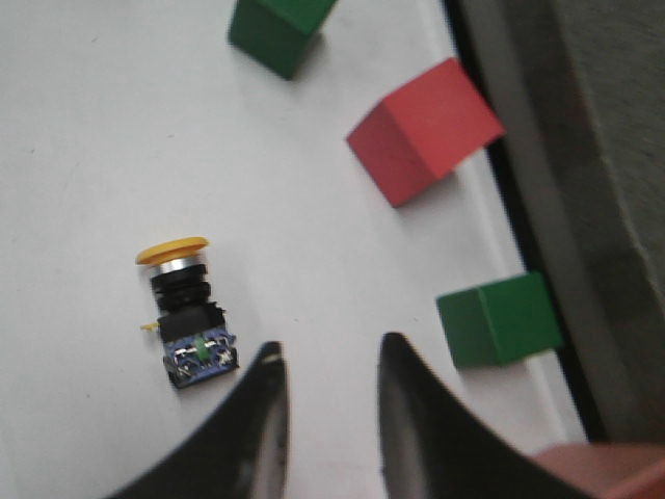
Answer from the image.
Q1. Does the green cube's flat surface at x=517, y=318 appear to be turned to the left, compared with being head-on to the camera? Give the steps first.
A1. Normal (right, down, forward): (0.30, -0.21, -0.93)
Result: No

